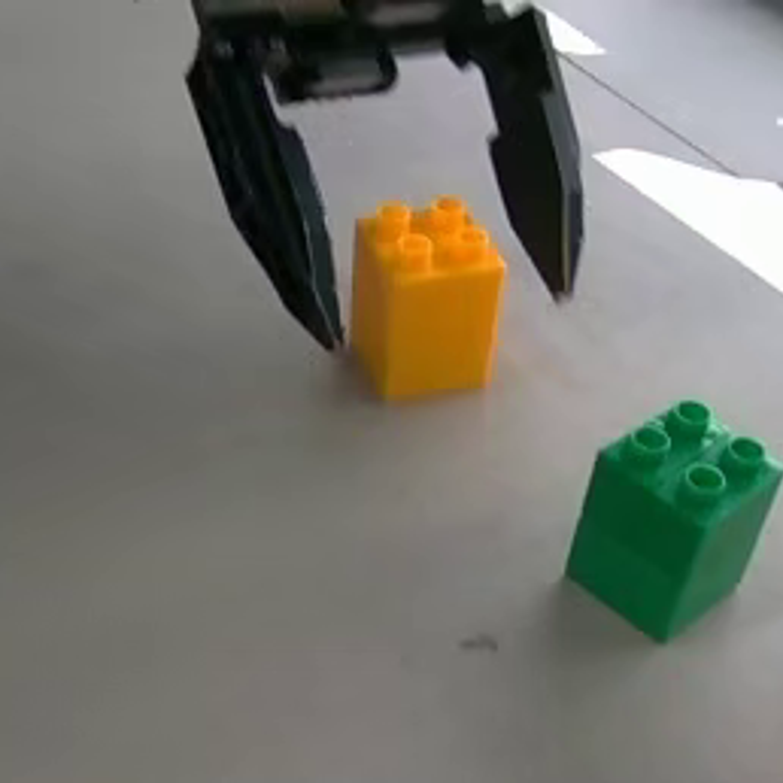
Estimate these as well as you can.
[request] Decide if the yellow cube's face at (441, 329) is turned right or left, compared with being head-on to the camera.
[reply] right
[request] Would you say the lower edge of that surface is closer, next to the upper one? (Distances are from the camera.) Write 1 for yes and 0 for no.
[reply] 0
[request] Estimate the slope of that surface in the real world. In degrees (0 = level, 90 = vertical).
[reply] 86°
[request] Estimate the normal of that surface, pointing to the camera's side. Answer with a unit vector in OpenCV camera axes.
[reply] x=0.30, y=0.51, z=-0.80
